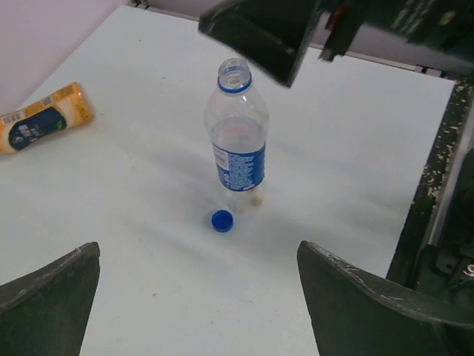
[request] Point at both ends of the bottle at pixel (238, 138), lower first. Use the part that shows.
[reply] (244, 213) and (233, 58)
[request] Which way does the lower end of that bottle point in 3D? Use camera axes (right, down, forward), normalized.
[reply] x=0.06, y=0.63, z=0.77
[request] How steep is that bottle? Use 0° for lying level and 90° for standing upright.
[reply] 84 degrees
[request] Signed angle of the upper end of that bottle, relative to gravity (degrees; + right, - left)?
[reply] 0
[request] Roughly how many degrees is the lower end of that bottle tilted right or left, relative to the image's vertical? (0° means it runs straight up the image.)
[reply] 4 degrees right
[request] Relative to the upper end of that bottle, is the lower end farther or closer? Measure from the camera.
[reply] Farther
